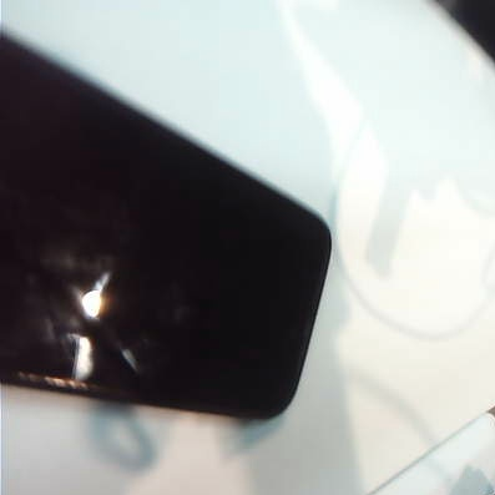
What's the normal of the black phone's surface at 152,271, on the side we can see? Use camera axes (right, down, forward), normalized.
x=0.63, y=-0.02, z=-0.77
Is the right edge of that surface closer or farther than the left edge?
Farther
